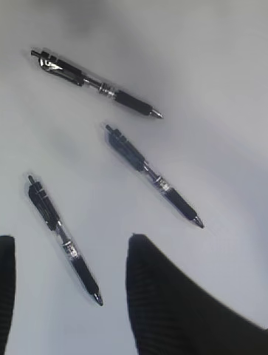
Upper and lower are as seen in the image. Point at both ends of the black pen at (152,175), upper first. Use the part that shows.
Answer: (104,127) and (203,227)
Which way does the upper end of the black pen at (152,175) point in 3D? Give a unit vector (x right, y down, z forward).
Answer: [-0.67, -0.68, -0.29]
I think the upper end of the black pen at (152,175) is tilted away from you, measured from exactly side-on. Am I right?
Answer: No
